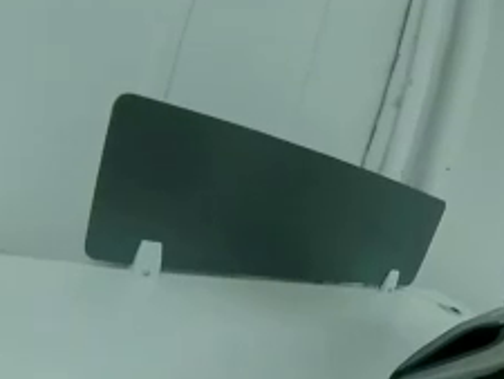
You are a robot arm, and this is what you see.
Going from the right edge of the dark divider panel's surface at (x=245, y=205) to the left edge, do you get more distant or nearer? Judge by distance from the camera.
Nearer.
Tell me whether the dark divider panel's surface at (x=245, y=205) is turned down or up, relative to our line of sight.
Down.
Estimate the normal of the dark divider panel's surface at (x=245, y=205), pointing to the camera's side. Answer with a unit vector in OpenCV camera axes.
x=0.47, y=0.28, z=-0.84
